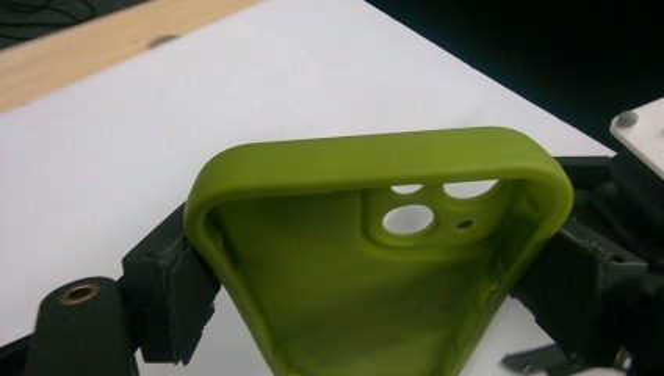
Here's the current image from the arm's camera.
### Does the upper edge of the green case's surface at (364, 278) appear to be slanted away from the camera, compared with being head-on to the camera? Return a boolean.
false

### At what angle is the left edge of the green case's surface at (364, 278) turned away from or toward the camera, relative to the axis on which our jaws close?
4° toward

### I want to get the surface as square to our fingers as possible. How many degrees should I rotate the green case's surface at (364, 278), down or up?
turn it 19° up

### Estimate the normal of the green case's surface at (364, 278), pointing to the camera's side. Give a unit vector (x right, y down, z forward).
[0.06, 0.61, -0.79]

